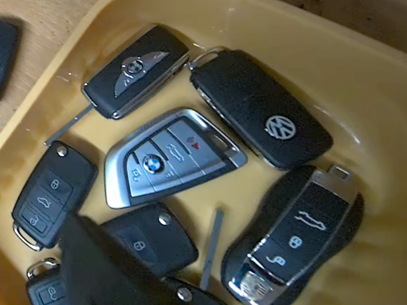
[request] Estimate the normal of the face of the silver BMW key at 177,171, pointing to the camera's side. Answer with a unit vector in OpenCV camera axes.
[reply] x=0.10, y=-0.09, z=-0.99
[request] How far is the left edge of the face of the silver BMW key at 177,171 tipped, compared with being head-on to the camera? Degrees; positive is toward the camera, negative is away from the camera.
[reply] 3
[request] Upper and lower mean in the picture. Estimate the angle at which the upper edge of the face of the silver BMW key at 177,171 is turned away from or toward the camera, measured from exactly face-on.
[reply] Away from the camera by 3 deg
